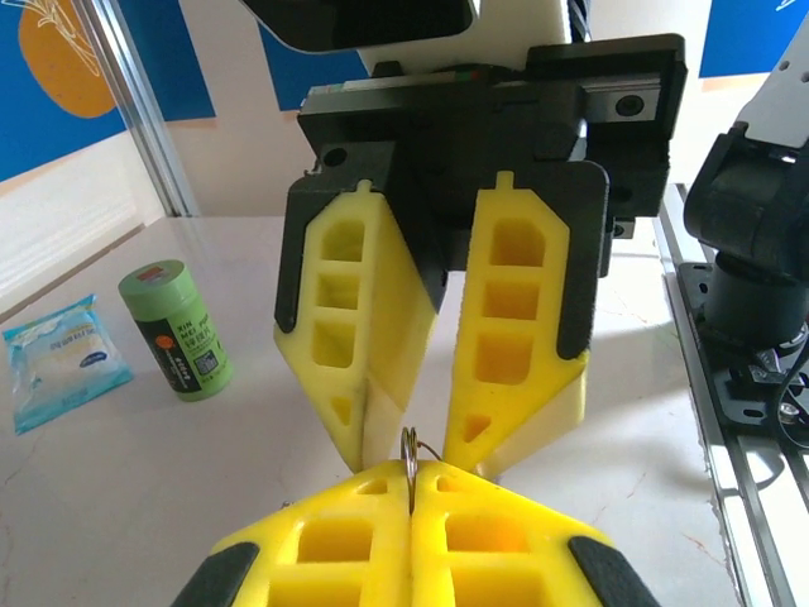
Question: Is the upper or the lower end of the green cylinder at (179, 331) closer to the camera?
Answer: Upper.

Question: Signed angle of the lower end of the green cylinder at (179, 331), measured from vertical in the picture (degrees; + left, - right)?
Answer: -29

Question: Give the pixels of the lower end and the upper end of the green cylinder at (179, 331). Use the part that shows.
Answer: (214, 393) and (144, 266)

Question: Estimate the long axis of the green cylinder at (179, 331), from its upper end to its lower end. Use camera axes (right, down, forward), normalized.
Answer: (0.20, 0.82, 0.54)

